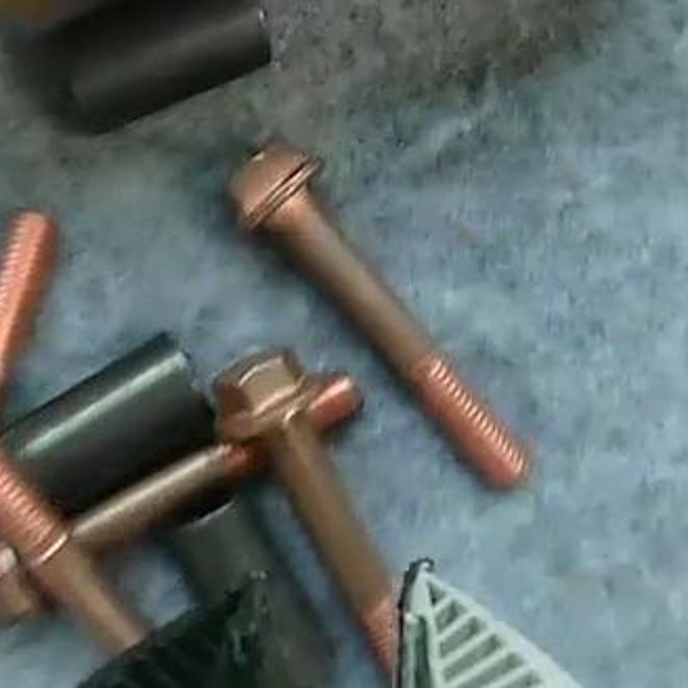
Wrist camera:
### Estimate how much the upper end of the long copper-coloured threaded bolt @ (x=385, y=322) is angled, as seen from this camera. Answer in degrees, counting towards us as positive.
6

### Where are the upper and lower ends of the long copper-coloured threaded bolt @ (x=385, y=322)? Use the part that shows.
(x=246, y=161) and (x=520, y=479)

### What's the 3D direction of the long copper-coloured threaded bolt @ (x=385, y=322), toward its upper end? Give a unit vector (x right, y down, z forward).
(-0.66, -0.75, -0.09)

